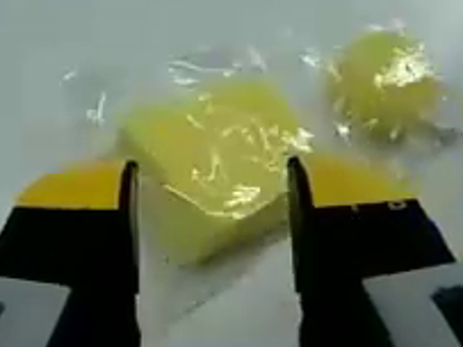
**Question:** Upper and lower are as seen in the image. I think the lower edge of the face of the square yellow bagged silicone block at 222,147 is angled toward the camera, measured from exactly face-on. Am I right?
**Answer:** yes

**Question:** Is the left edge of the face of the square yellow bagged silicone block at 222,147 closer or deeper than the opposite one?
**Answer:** closer

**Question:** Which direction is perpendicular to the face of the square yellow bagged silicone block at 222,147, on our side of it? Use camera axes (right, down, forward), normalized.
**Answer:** x=0.37, y=-0.49, z=-0.79

